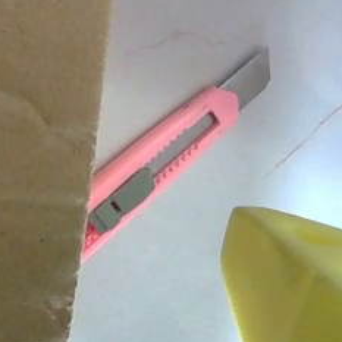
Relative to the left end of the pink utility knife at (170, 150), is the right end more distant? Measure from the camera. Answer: yep
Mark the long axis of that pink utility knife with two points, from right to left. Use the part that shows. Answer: (274, 56) and (69, 241)
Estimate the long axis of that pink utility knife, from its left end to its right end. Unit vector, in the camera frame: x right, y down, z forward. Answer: x=0.70, y=-0.65, z=0.30
